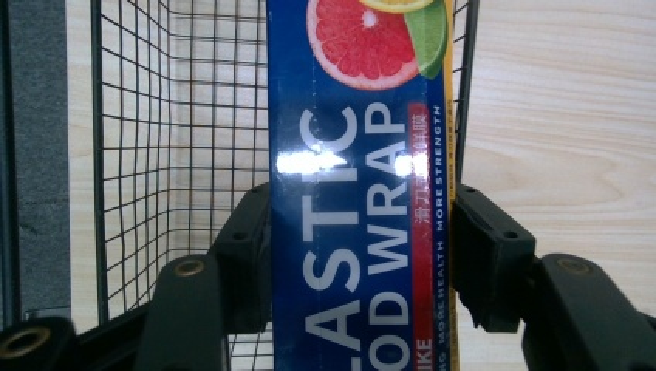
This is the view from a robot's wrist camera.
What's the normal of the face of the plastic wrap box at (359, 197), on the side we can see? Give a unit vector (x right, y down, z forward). x=0.03, y=-0.03, z=-1.00
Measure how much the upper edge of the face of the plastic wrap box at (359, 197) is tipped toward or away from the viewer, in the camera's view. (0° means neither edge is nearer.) 0°
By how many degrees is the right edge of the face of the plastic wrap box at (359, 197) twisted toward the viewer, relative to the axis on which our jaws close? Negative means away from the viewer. -2
